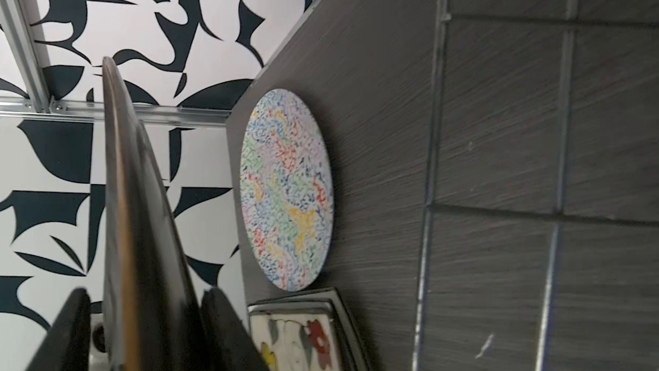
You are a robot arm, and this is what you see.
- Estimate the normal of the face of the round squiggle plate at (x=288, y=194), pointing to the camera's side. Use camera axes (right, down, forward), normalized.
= x=-0.83, y=0.03, z=-0.56
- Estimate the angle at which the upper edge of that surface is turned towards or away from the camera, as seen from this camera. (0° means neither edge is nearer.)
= 3° towards.
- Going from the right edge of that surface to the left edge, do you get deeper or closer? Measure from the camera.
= Deeper.
